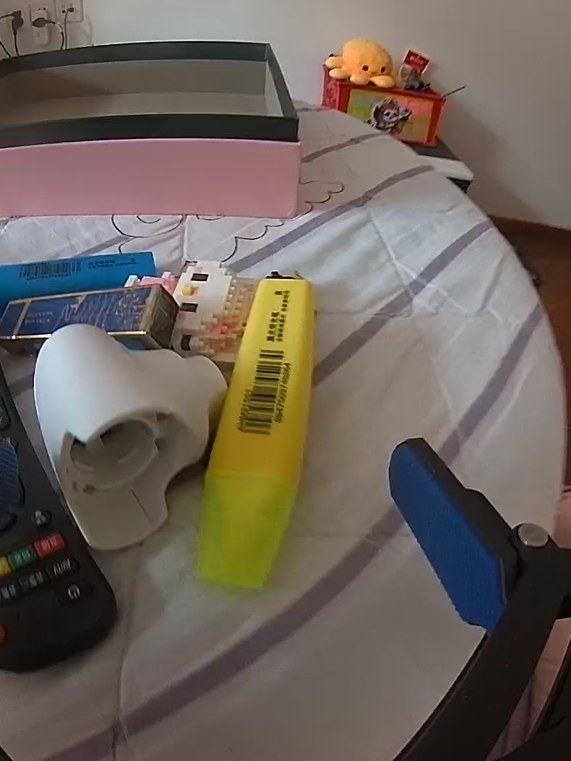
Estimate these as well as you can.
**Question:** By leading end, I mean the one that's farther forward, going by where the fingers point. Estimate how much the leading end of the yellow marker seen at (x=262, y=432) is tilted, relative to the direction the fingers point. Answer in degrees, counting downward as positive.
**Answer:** -37

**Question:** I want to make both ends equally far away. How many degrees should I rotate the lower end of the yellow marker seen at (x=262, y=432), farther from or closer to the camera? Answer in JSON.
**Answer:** {"turn": "farther", "degrees": 28}

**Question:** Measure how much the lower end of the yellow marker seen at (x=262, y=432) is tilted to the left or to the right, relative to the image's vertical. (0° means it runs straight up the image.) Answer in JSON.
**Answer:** {"direction": "left", "degrees": 10}

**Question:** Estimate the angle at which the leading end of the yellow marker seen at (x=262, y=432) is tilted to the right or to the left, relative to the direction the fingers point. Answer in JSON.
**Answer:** {"direction": "right", "degrees": 16}

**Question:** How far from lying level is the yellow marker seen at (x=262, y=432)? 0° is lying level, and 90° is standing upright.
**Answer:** 7 degrees

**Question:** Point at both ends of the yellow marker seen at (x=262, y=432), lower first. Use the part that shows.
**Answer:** (x=231, y=588) and (x=286, y=274)

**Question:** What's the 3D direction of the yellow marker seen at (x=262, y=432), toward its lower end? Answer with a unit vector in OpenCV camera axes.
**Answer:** (-0.11, 0.85, -0.52)

